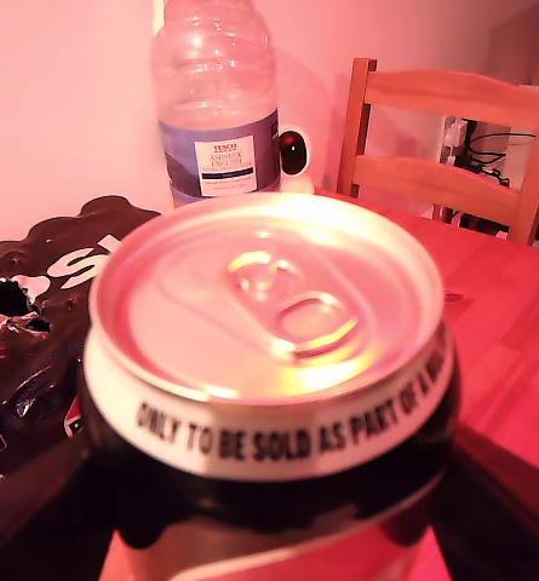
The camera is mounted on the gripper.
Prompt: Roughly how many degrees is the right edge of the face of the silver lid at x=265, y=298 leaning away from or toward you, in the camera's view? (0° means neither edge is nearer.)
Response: 2° toward.

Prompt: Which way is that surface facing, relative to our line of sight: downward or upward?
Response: Up.

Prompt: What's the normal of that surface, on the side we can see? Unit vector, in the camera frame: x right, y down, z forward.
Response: x=-0.02, y=-0.76, z=-0.65

